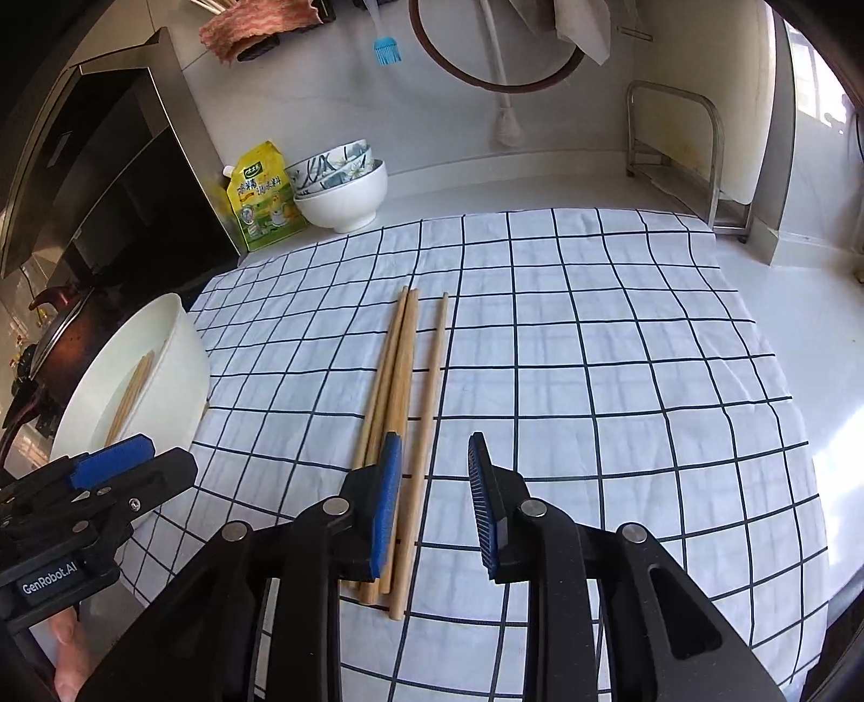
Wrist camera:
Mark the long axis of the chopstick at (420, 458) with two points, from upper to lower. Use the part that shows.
(446, 293) and (395, 620)
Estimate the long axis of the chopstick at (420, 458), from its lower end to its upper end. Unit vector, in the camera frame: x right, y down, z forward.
[0.13, -0.75, 0.65]
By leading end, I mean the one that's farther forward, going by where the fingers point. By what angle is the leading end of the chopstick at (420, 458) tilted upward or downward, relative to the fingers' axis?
37° up
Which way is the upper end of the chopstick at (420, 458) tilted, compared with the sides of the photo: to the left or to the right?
right
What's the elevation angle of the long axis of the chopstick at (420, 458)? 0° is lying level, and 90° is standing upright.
1°
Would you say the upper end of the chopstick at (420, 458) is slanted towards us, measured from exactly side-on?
no
